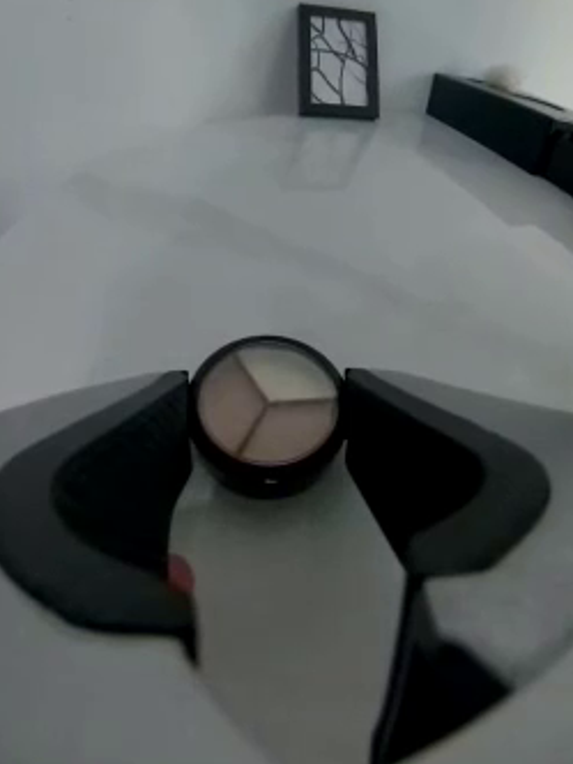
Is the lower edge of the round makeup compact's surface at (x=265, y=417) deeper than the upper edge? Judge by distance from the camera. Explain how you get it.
Normal (right, down, forward): (0.02, -0.32, -0.95)
Result: no
